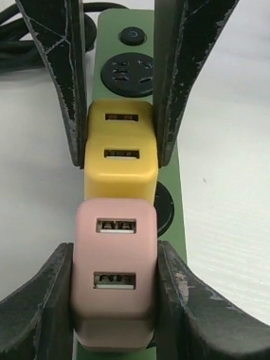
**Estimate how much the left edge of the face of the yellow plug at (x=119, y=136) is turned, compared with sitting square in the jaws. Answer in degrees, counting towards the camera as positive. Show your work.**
Normal (right, down, forward): x=0.06, y=-0.56, z=-0.82
Line between the fingertips: x=1.00, y=-0.01, z=0.03
Result: 2

